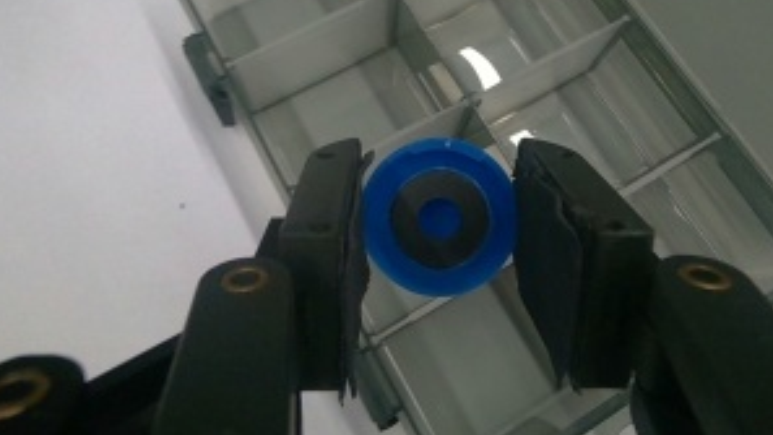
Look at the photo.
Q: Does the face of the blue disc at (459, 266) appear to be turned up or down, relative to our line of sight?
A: down
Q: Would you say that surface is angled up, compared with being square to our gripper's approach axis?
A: yes
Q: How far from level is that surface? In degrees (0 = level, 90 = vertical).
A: 20 deg
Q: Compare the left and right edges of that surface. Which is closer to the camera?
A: the left edge
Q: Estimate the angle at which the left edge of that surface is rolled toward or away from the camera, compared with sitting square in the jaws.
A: 10 deg toward the camera
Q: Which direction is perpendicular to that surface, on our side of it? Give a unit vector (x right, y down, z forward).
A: x=0.17, y=0.11, z=-0.98
